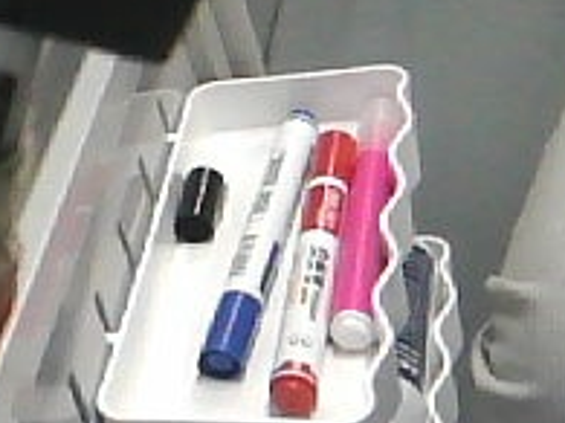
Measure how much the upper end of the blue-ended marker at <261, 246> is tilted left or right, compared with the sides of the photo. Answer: 17° right.
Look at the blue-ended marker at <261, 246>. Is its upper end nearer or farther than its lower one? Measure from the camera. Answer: Farther.
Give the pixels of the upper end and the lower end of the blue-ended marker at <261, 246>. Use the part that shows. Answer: <303, 110> and <219, 380>
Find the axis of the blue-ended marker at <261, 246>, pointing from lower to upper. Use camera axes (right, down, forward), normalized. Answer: (0.18, -0.62, 0.76)
